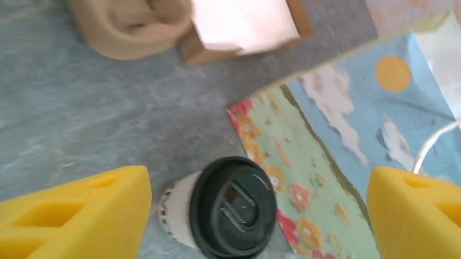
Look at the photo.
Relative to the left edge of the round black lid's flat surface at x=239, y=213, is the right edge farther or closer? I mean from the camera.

Farther

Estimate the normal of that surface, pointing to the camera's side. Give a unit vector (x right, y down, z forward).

[0.56, -0.14, -0.81]

